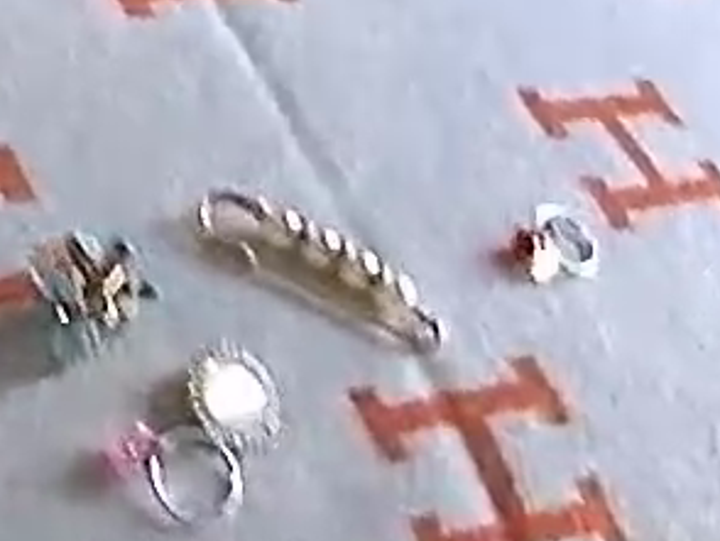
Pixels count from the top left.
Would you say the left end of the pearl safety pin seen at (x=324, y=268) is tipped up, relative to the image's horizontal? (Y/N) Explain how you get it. Ends: left (x=198, y=205); right (x=448, y=333)
Result: Y
